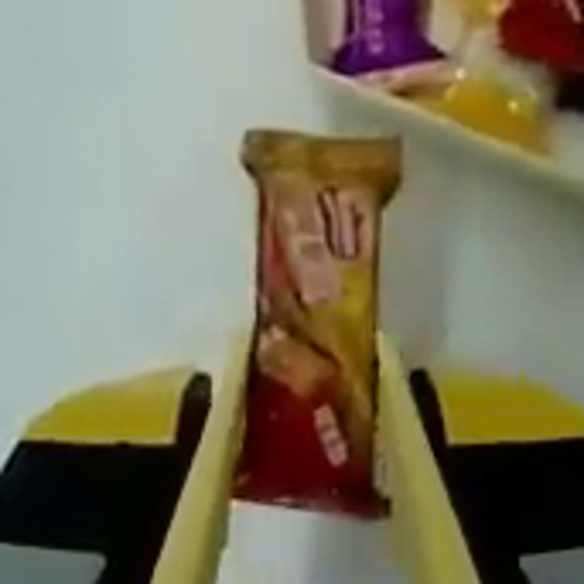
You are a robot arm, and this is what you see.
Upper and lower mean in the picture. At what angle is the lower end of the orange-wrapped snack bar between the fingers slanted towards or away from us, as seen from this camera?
towards us by 20°
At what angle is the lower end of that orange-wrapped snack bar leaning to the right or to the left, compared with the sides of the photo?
to the left by 2°
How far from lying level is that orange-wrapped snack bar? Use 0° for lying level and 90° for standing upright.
5°
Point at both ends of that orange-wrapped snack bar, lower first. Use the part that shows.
column 309, row 513 and column 319, row 132
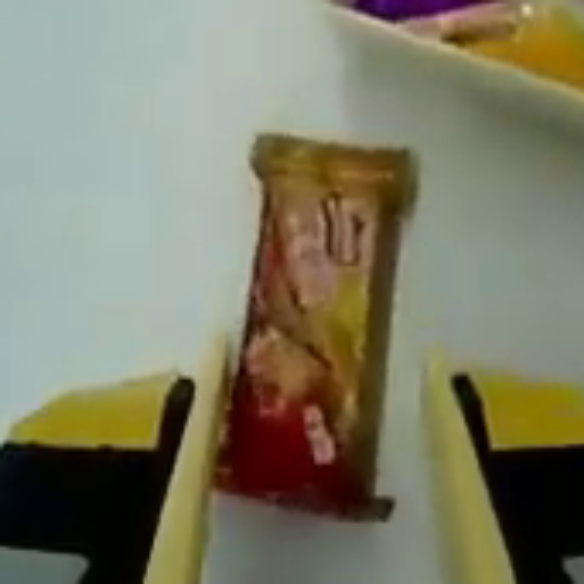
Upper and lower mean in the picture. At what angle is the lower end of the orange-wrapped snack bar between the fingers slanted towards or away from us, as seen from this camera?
towards us by 16°
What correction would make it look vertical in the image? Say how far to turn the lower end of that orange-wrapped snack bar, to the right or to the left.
turn it to the right by 9°
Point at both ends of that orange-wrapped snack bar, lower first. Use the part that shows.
column 287, row 507 and column 344, row 140
